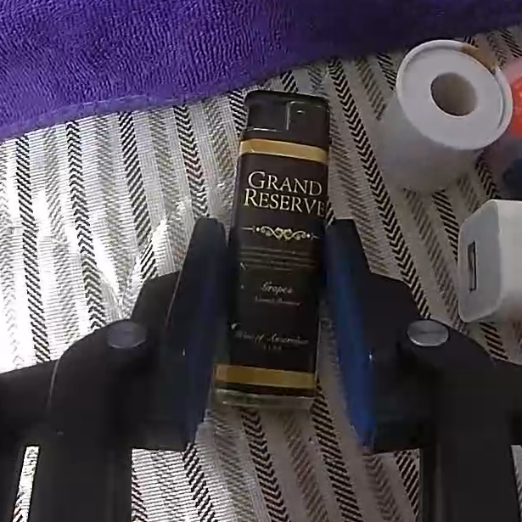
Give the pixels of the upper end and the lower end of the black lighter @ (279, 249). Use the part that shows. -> (294, 92) and (263, 405)
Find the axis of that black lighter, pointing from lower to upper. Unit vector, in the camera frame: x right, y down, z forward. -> [0.11, -0.97, 0.22]
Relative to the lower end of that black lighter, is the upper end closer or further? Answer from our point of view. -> Further.
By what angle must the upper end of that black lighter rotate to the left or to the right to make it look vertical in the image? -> Turn it 6 deg left.
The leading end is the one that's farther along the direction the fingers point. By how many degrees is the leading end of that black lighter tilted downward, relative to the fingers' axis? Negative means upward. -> -45
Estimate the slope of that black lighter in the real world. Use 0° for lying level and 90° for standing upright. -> 1 deg.
